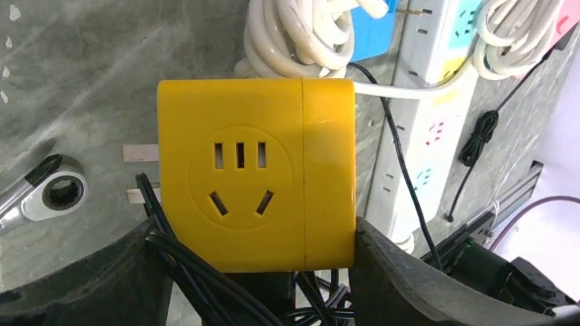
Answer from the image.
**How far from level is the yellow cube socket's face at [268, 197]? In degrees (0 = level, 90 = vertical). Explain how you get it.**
Normal (right, down, forward): (0.05, 0.10, -0.99)
Up: (0.67, 0.41, -0.62)
Result: 46 deg

